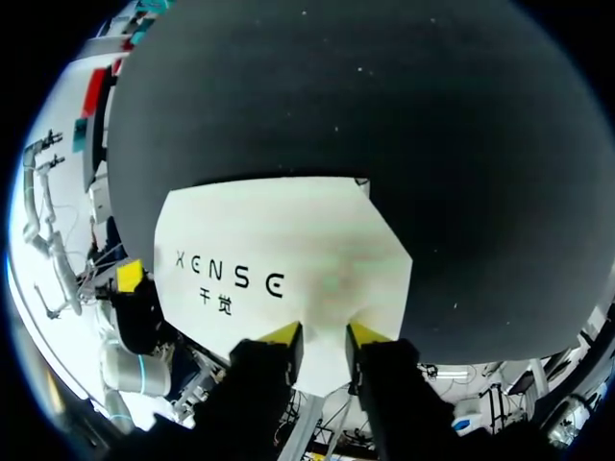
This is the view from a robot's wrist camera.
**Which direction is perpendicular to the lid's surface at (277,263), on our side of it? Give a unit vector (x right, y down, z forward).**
(-0.37, -0.06, -0.93)

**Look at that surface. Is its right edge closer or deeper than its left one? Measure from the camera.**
closer

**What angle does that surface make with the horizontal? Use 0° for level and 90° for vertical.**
22 degrees

